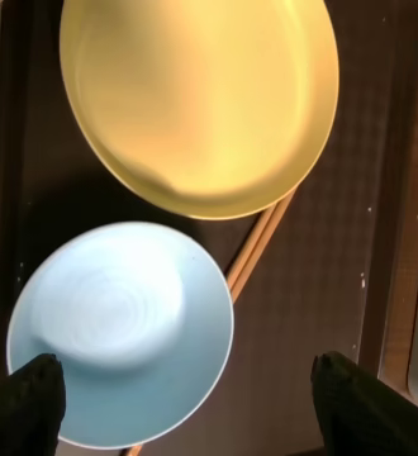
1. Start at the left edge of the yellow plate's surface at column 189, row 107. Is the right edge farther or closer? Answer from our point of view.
farther
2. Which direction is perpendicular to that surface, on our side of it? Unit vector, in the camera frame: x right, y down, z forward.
(0.44, 0.10, -0.89)
